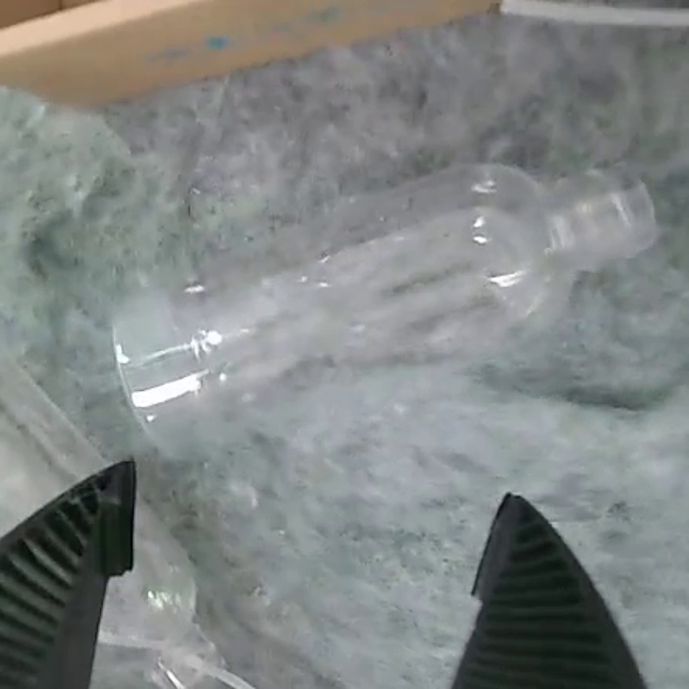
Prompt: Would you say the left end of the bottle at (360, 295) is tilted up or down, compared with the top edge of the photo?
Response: down

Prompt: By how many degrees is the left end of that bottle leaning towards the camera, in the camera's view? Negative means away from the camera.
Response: -6

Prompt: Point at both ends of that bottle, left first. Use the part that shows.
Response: (124, 387) and (645, 185)

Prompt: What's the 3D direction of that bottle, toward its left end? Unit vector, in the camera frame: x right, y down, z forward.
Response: [-0.93, 0.34, 0.14]

